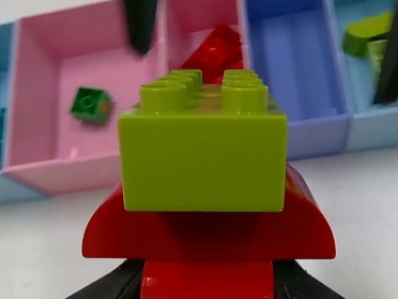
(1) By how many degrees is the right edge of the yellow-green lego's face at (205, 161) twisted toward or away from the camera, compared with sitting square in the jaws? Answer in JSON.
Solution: {"direction": "away", "degrees": 1}
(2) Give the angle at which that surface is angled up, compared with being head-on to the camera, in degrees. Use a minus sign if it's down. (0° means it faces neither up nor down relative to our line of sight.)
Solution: -20
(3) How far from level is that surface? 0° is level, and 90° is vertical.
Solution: 43 deg
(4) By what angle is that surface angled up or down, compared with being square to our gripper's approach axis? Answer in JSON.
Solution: {"direction": "up", "degrees": 25}
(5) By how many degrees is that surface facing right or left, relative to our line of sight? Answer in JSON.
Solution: {"direction": "left", "degrees": 2}
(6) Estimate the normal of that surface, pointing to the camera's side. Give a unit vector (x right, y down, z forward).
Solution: x=-0.05, y=0.32, z=-0.95
